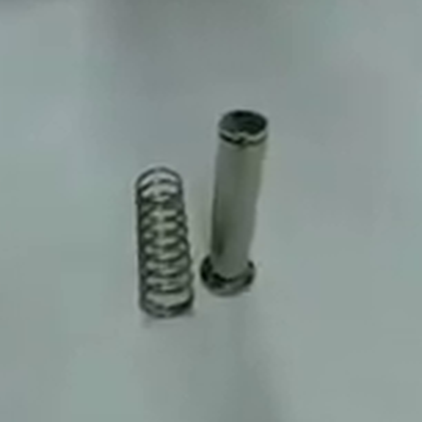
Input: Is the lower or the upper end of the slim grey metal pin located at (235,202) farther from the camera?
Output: lower
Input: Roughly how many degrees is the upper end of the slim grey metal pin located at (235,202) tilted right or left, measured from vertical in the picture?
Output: right by 7°
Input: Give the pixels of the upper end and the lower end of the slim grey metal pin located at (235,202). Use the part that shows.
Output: (246,111) and (223,294)
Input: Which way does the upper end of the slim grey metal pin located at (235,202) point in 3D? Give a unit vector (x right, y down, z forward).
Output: (0.06, -0.70, -0.71)
